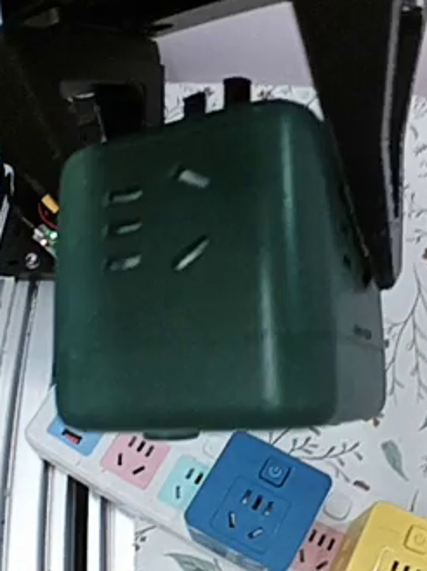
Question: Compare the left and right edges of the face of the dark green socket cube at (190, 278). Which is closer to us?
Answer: the right edge

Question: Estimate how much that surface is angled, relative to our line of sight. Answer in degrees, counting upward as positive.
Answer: 14

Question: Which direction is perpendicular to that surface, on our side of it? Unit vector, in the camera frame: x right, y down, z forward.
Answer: (-0.44, -0.20, -0.88)

